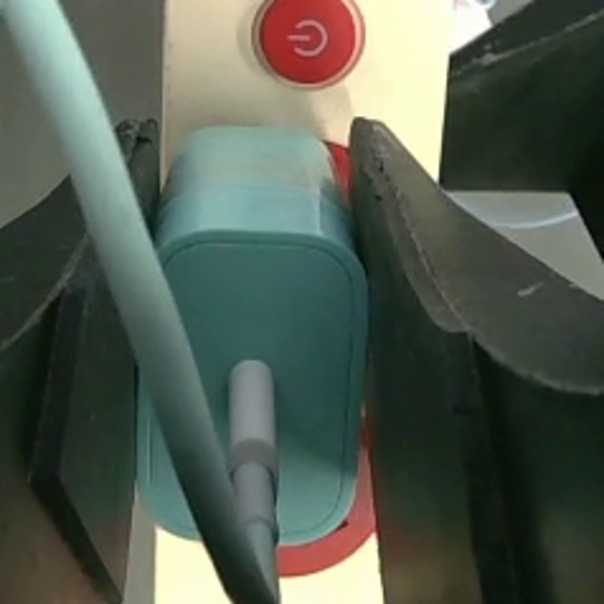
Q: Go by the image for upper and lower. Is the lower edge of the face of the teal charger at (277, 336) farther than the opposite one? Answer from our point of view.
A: Yes.
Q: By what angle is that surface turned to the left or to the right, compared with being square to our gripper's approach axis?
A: 4° to the right.
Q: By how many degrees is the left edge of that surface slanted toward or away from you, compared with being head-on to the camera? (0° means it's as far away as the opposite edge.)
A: 5° toward me.
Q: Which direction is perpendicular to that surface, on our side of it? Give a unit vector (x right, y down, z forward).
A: x=0.09, y=0.46, z=-0.89
